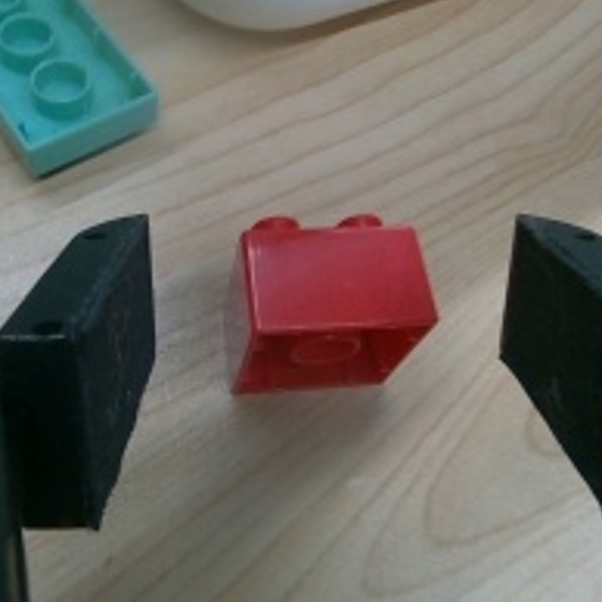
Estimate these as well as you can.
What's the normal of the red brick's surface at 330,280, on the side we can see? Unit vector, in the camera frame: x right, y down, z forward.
[0.19, -0.41, -0.89]
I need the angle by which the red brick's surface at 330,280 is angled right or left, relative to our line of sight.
15 degrees right
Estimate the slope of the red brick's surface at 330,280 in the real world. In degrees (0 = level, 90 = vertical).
1 degree
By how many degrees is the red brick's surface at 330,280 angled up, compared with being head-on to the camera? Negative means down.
27
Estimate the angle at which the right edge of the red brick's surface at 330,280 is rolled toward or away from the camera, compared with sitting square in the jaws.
8 degrees away from the camera
